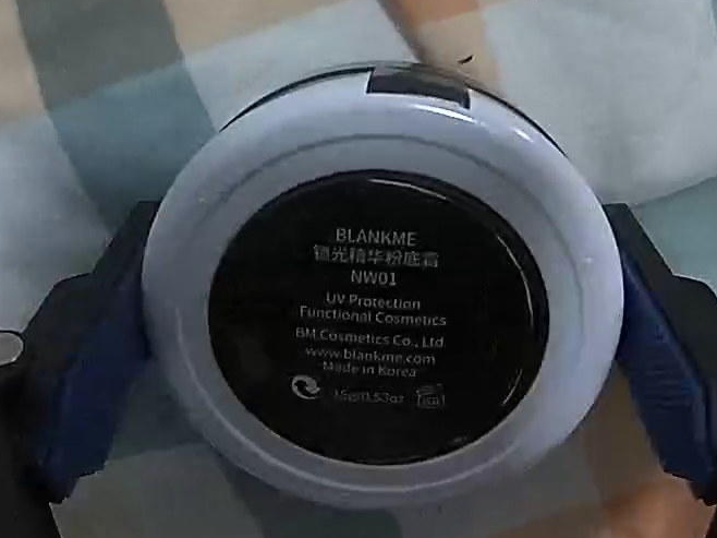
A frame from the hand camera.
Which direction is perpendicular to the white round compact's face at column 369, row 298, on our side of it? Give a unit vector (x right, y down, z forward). [-0.10, 0.34, -0.93]
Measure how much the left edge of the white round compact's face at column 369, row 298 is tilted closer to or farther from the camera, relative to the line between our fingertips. farther from the camera by 4°
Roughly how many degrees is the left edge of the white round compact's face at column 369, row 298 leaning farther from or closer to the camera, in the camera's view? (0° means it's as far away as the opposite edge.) farther from the camera by 5°
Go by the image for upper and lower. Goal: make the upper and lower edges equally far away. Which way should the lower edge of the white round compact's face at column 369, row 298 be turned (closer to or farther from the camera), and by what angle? turn it closer to the camera by 23°
